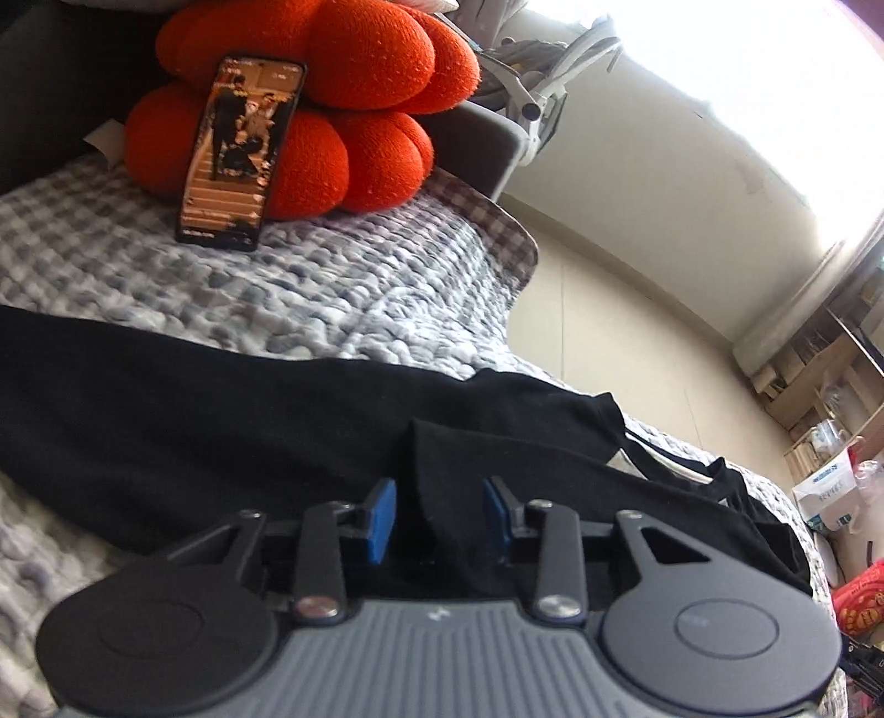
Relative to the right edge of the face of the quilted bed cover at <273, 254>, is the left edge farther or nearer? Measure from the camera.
nearer
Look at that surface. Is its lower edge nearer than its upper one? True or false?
true
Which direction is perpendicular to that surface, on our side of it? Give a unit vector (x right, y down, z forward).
x=0.38, y=-0.72, z=-0.58
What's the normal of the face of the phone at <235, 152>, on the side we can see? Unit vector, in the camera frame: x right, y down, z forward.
x=0.26, y=0.42, z=-0.87
